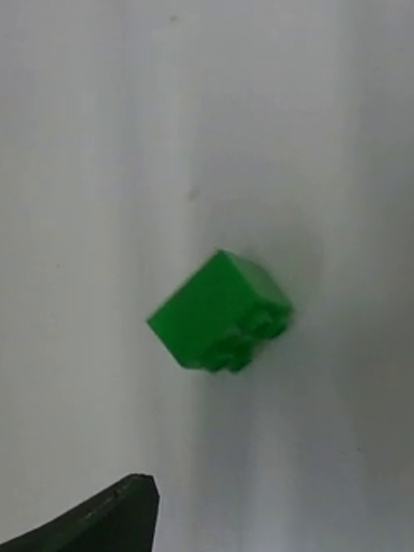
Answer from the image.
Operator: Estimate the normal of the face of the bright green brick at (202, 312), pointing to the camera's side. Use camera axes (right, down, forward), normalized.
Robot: [-0.37, -0.10, -0.92]
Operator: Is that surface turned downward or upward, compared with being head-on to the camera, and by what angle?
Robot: 3 degrees up
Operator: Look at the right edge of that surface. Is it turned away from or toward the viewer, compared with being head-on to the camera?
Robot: toward
